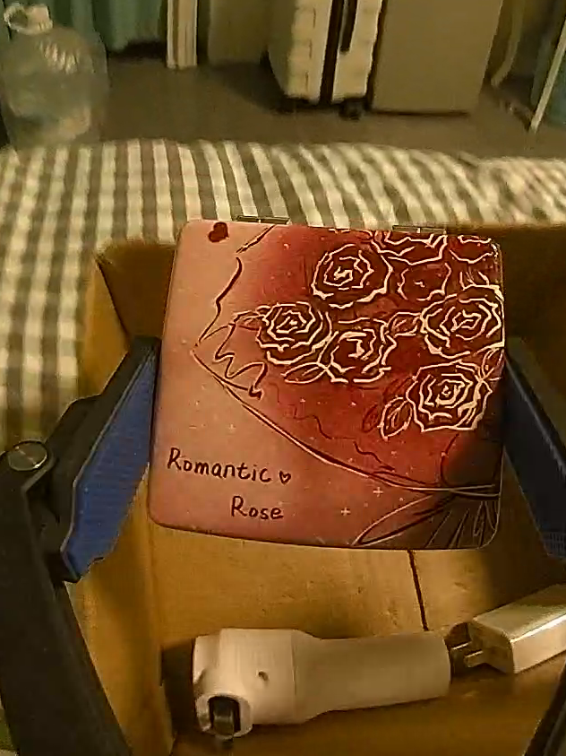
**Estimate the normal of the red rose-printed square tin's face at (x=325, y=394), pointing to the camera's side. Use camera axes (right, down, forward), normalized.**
x=-0.08, y=-0.09, z=-0.99

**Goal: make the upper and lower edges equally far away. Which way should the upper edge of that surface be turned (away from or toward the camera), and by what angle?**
Turn it 3 deg toward the camera.

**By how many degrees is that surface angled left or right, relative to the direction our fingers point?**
1 deg left.

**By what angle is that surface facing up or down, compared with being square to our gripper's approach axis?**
38 deg up.

